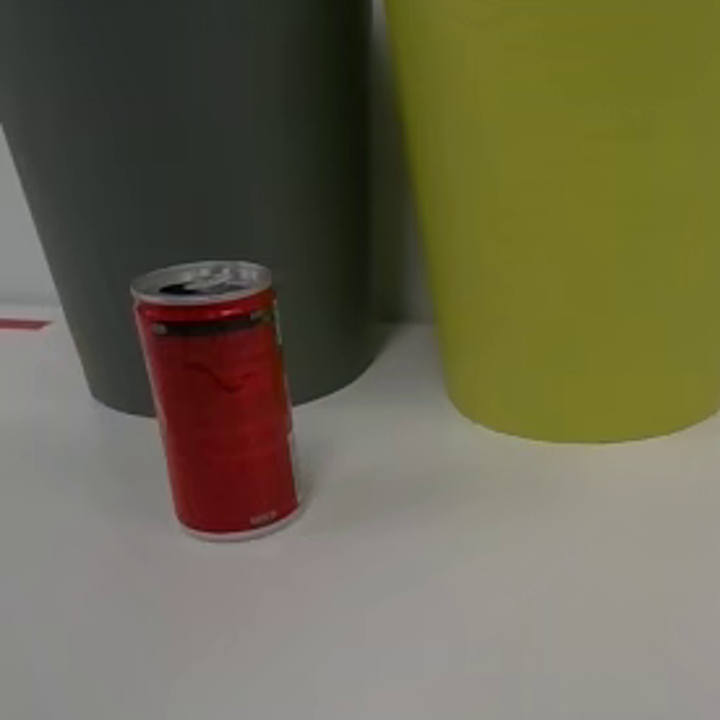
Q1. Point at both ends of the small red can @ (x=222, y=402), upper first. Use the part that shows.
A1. (x=200, y=262) and (x=244, y=538)

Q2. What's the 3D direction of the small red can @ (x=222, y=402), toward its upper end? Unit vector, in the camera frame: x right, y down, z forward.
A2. x=-0.07, y=-0.94, z=-0.35

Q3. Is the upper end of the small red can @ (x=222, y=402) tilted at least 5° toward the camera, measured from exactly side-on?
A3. yes

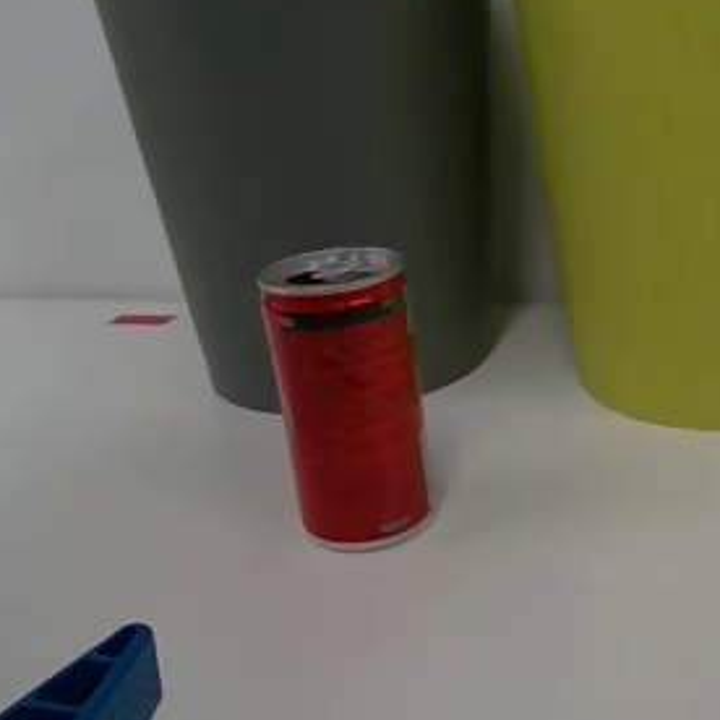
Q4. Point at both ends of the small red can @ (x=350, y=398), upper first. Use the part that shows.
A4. (x=323, y=250) and (x=377, y=546)

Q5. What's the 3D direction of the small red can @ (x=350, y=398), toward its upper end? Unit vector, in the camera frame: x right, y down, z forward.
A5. x=-0.16, y=-0.92, z=-0.36

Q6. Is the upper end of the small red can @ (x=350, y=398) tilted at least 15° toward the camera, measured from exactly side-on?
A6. yes

